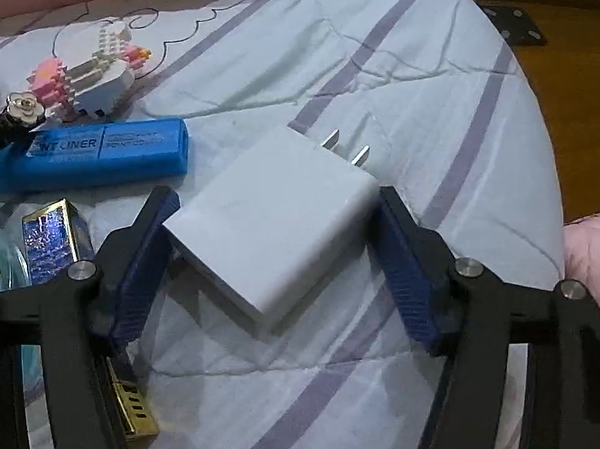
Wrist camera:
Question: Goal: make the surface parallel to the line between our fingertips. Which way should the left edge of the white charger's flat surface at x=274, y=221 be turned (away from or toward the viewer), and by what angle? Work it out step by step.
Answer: Normal (right, down, forward): [-0.01, -0.45, -0.89]
Line between the fingertips: [1.00, -0.01, 0.08]
Result: Turn it toward the viewer by 4 deg.

